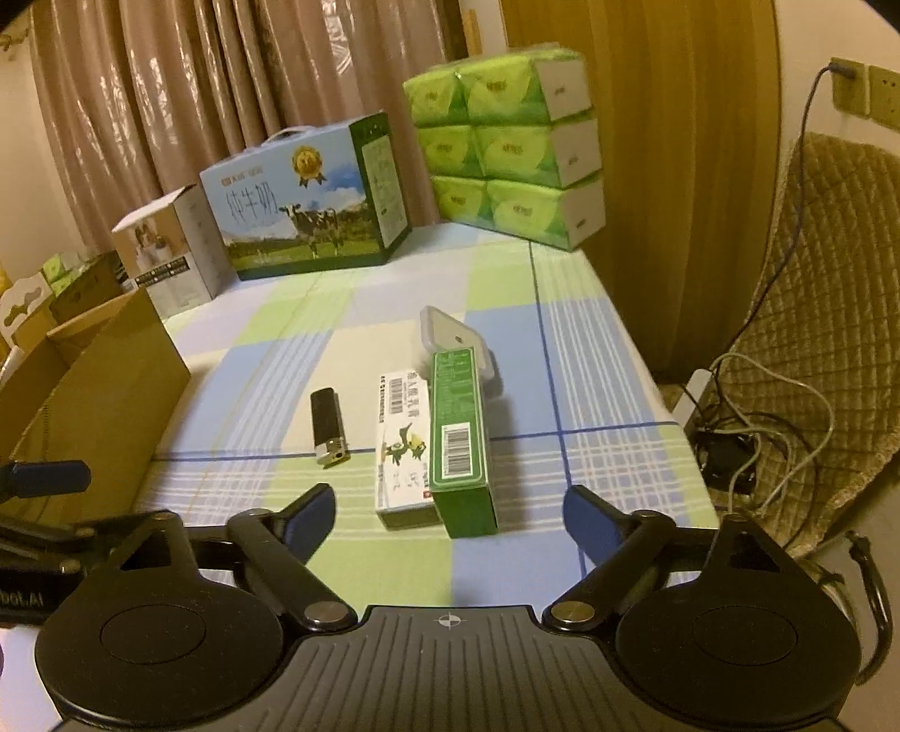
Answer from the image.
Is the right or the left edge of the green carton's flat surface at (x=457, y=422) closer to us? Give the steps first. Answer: Normal (right, down, forward): (-0.18, -0.75, -0.64)
Result: Right.
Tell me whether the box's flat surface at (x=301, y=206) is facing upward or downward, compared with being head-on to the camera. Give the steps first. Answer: Normal (right, down, forward): (-0.22, 0.63, -0.75)
Result: Down.
